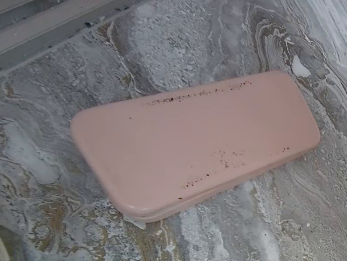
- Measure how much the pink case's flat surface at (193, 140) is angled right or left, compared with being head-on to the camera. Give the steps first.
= Normal (right, down, forward): x=0.05, y=-0.41, z=-0.91
Result: 6° right
